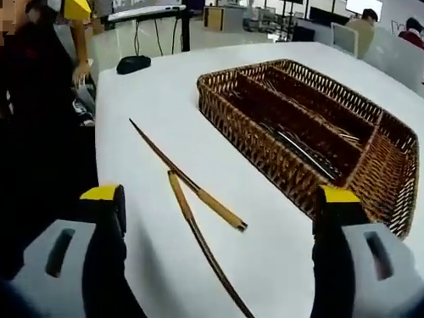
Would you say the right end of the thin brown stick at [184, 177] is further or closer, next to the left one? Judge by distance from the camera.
Closer
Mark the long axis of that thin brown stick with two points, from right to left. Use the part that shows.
[245, 229] and [129, 119]
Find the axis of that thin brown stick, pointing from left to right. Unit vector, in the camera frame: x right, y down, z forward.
x=0.71, y=0.55, z=-0.44
